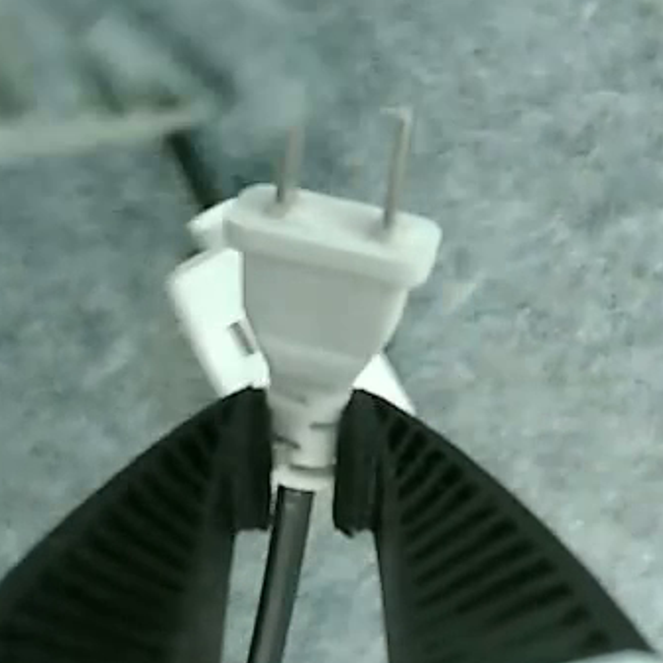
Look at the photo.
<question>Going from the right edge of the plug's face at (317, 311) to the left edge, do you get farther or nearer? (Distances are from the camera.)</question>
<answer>farther</answer>
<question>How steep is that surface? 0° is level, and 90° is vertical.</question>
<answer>36 degrees</answer>
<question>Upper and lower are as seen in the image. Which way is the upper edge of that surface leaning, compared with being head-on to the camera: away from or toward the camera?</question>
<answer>toward</answer>
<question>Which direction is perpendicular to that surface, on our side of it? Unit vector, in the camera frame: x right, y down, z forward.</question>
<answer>[-0.23, 0.59, -0.77]</answer>
